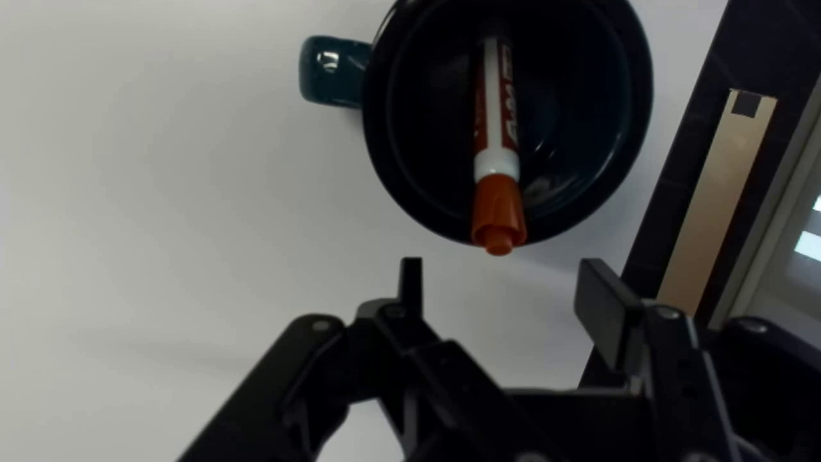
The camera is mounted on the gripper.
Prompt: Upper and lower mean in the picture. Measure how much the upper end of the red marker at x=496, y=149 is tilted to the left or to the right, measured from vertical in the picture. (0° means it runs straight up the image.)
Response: To the left by 1°

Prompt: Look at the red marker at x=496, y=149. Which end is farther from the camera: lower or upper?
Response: The upper end

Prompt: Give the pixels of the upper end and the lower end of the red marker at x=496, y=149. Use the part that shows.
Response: x=493, y=34 and x=498, y=255

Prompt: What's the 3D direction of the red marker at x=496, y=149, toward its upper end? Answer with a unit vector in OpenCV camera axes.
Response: [0.07, -0.86, 0.51]

